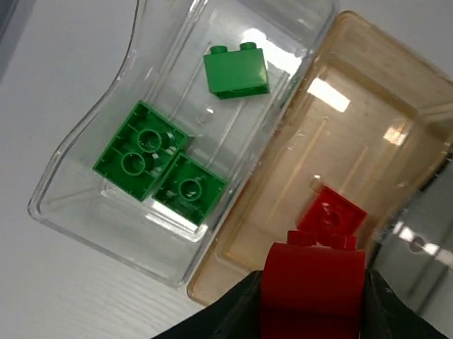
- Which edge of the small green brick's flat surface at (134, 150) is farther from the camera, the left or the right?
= The left edge
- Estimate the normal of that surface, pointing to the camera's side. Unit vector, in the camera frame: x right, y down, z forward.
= [-0.09, -0.02, -1.00]
